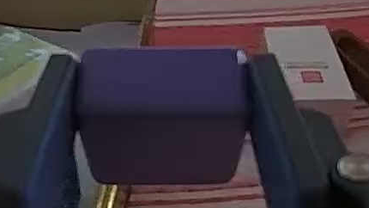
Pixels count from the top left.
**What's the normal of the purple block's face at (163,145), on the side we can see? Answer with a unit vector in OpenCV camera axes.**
(0.02, 0.79, -0.61)

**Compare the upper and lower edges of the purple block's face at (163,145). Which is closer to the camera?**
Upper

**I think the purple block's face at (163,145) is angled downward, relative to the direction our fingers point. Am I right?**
Yes

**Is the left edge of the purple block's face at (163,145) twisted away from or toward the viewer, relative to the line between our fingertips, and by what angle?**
1 degree away

